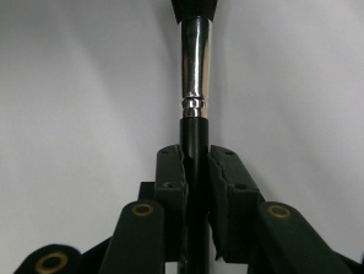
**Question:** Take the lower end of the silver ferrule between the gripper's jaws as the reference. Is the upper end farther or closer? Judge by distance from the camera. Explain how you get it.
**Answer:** Ends: upper [196, 18]; lower [194, 117]
Axis, lower to upper (right, down, forward): [0.02, -0.99, 0.10]
Result: Farther

